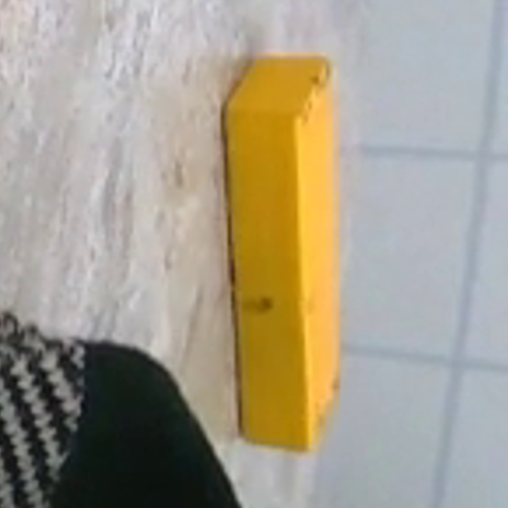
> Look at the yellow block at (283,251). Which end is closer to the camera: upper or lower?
the upper end
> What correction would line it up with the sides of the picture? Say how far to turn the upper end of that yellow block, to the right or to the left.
turn it 2° to the right
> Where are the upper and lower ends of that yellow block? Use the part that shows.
(277,53) and (289,452)
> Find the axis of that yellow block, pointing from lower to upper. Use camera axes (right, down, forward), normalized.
x=-0.02, y=-0.88, z=-0.47
